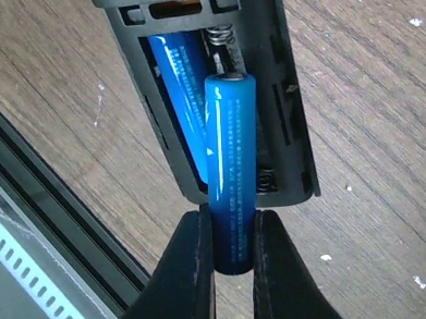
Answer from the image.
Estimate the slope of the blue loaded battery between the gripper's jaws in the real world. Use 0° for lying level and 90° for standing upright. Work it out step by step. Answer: Ends: upper 231,73; lower 233,273
Axis, lower to upper (right, down, forward): [-0.03, -0.92, -0.38]
Up: [-0.44, 0.39, -0.81]
Result: 2 degrees
